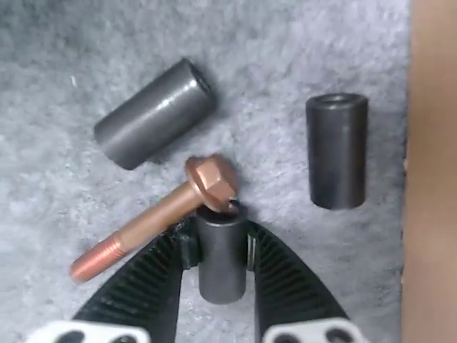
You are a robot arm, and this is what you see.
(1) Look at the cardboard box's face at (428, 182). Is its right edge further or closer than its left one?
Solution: closer
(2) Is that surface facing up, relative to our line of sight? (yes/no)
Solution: no
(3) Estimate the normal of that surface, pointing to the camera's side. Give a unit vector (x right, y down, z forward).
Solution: [-0.98, 0.16, 0.07]
